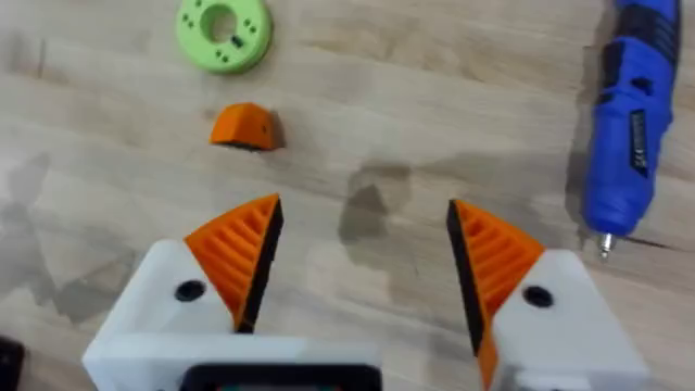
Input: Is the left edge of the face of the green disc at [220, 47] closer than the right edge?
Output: no
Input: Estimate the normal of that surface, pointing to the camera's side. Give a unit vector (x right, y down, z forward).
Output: [-0.17, 0.01, -0.99]
